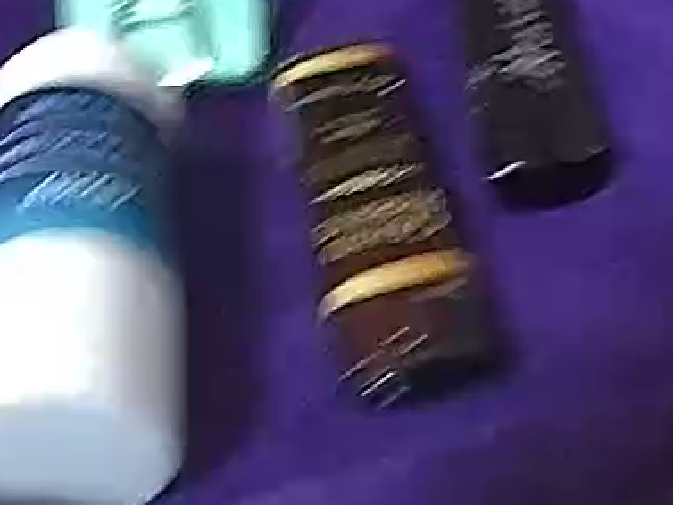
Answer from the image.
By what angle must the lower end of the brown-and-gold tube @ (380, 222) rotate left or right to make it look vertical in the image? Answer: turn it left by 15 degrees
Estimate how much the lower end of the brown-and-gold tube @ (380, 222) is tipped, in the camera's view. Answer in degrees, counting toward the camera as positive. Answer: 44
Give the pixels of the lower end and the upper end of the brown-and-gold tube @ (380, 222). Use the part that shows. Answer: (428, 399) and (335, 45)
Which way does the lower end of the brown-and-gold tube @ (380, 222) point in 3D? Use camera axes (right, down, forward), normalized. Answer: x=0.17, y=0.73, z=-0.66
